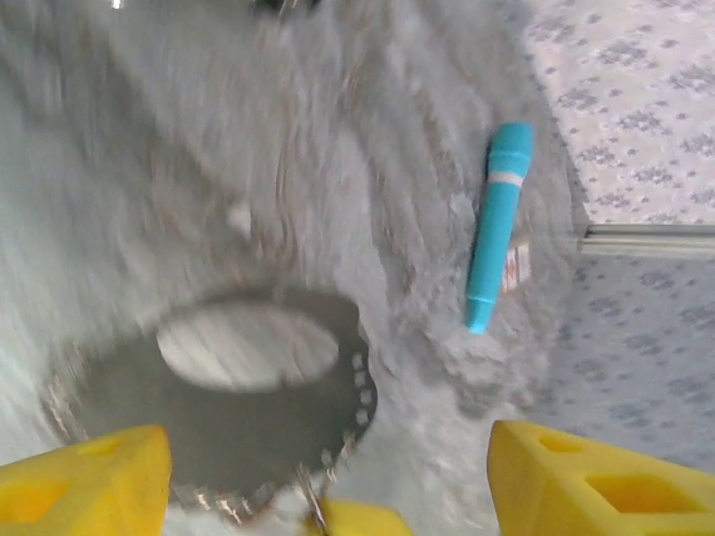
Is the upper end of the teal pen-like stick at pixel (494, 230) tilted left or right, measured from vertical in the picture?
Right.
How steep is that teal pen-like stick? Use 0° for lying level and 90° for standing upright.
4°.
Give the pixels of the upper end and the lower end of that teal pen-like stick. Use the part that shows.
(517, 122) and (472, 332)
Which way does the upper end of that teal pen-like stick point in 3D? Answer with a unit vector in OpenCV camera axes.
x=0.22, y=-0.97, z=0.04
